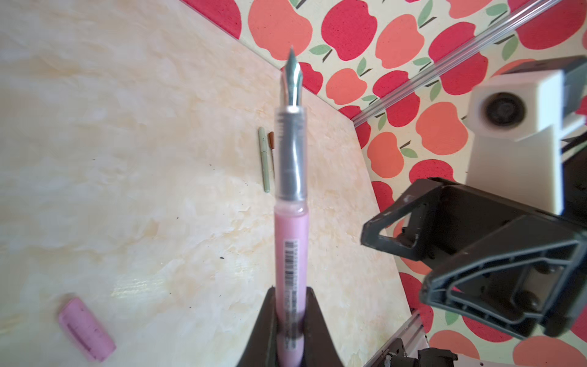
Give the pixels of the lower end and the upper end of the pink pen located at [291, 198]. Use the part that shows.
[291, 366] and [290, 48]

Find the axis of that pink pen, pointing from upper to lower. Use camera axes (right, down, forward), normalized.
[0.00, 0.98, 0.20]

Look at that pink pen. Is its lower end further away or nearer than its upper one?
further away

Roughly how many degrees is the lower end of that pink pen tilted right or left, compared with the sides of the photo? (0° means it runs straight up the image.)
0 deg

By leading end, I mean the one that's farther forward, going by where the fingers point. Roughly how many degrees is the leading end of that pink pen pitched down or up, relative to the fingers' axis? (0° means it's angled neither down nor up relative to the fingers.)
up by 74 deg

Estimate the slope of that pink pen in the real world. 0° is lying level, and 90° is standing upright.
28 deg

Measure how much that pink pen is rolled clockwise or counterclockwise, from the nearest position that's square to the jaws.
0 deg

